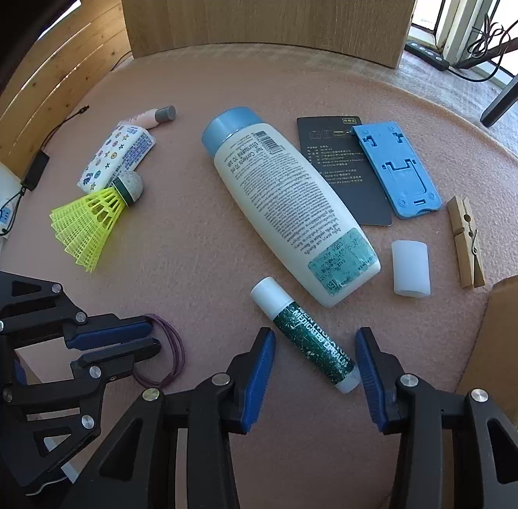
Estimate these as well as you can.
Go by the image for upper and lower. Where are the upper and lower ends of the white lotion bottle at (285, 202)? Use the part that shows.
(215, 117) and (354, 291)

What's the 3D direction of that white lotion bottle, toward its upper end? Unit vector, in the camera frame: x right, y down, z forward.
x=-0.55, y=-0.78, z=0.30

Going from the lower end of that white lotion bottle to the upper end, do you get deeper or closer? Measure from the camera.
deeper

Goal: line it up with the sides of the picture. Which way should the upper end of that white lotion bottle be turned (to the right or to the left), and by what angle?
turn it to the right by 38°

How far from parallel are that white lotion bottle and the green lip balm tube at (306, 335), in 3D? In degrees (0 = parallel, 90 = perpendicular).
8°

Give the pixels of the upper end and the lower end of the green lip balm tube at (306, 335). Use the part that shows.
(257, 282) and (356, 386)

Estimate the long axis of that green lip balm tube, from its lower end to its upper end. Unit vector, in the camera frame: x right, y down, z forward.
x=-0.63, y=-0.69, z=0.37

